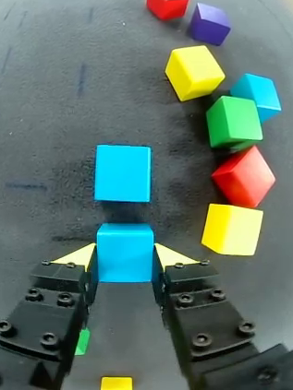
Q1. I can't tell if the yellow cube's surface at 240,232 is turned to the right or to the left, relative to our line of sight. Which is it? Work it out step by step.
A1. Normal (right, down, forward): (0.12, 0.01, -0.99)
Result: right

